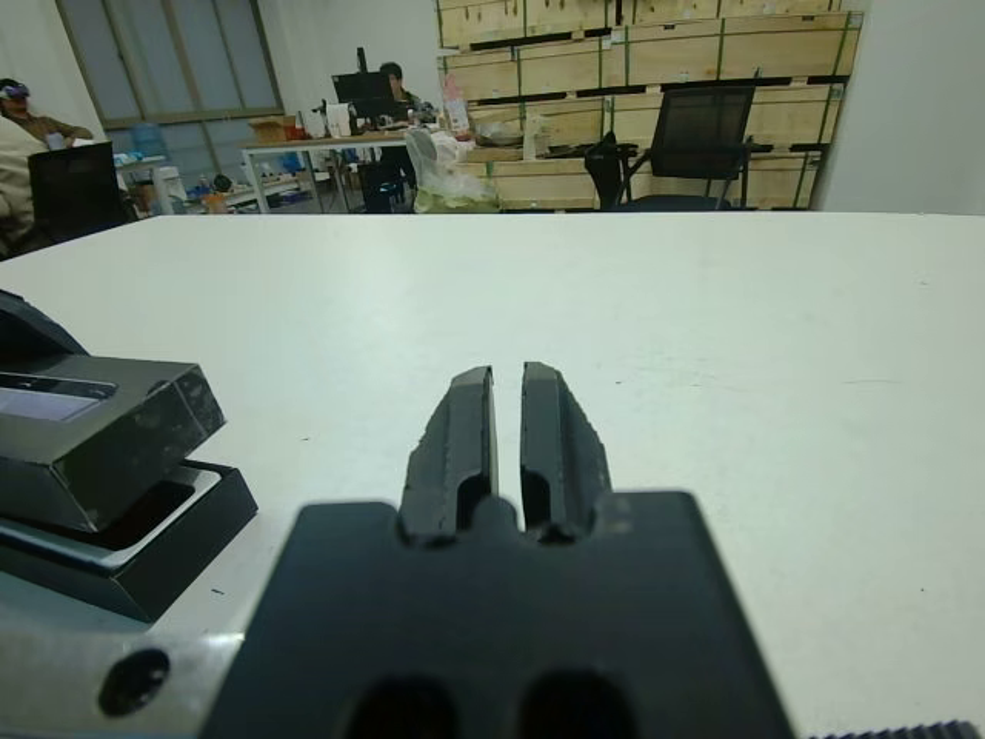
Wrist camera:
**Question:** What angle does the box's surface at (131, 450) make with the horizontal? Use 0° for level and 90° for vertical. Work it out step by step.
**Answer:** Normal (right, down, forward): (0.96, 0.07, -0.28)
Up: (-0.08, -0.87, -0.49)
Result: 90 degrees

